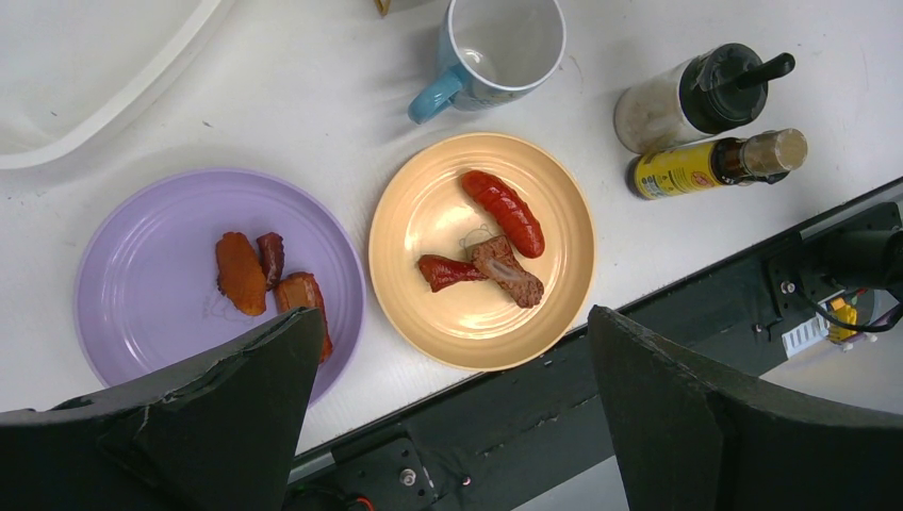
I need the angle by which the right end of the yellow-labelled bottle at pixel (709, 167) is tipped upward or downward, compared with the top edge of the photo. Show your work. Ends: right (806, 151); left (627, 180)
Result: 9° up
